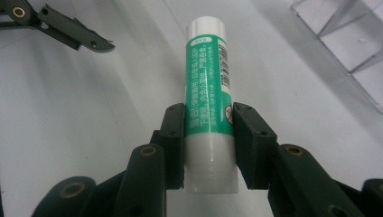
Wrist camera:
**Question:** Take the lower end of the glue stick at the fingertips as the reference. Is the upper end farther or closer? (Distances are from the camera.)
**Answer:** Farther.

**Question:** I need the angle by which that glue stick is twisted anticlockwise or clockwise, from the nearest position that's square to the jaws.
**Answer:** 0°.

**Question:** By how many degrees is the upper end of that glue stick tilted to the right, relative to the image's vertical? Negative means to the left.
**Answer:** -1

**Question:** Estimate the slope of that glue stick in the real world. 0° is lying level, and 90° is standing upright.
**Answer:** 3°.

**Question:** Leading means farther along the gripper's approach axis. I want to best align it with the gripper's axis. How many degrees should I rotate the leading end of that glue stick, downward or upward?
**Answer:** Turn it 57° down.

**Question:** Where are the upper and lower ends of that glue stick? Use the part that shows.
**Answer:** x=206, y=16 and x=209, y=193

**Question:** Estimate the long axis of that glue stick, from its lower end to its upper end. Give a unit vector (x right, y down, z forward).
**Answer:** [0.00, -0.97, 0.25]

